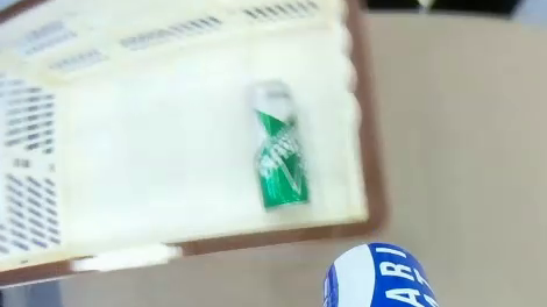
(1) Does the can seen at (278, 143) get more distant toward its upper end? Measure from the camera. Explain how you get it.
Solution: Ends: upper (271, 81); lower (287, 205)
Axis, lower to upper (right, down, forward): x=-0.14, y=-0.98, z=0.16
Result: yes
